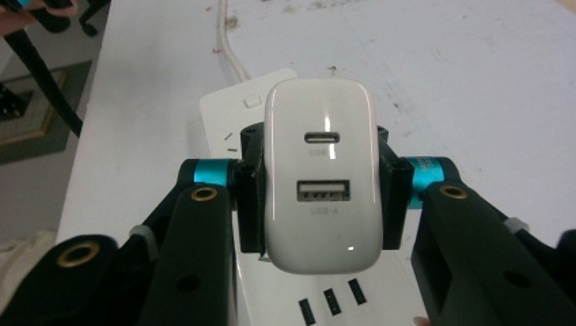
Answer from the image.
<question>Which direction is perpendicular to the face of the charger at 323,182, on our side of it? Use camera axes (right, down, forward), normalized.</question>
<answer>x=-0.06, y=-0.20, z=-0.98</answer>
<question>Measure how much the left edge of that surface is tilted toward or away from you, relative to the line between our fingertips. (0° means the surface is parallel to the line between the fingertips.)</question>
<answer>4° away</answer>
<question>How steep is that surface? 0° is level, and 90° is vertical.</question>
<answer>22°</answer>
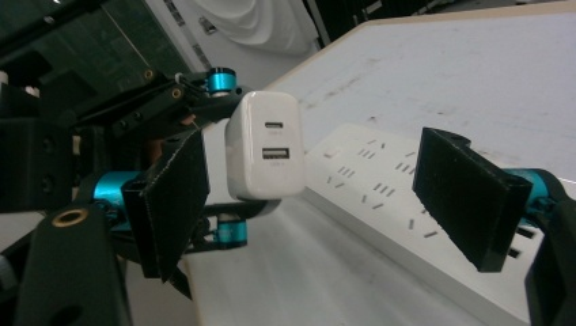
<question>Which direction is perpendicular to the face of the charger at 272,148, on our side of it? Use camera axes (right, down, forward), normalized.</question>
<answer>x=0.30, y=-0.16, z=-0.94</answer>
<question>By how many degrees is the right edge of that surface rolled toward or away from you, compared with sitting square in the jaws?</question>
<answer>17° away</answer>
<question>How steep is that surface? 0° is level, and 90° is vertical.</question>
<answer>62°</answer>
